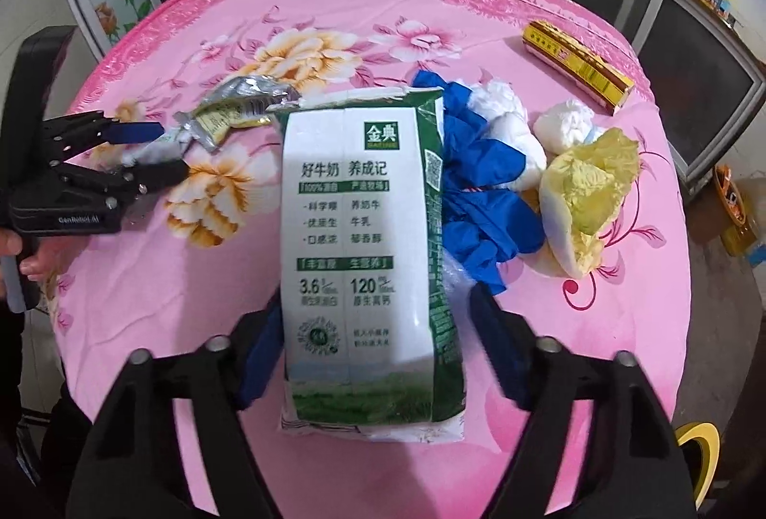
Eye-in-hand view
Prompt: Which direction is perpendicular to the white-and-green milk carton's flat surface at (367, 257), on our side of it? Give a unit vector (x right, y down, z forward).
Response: (-0.07, -0.13, -0.99)

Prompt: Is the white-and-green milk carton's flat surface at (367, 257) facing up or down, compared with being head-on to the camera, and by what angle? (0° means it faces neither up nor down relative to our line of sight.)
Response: 8 degrees up.

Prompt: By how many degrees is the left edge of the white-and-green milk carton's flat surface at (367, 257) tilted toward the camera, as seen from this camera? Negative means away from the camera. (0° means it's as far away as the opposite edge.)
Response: -7

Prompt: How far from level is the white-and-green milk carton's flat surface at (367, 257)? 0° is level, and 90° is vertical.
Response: 12 degrees.

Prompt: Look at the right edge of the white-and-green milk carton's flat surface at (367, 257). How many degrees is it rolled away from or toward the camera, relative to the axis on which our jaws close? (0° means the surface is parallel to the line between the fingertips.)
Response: 5 degrees toward the camera.

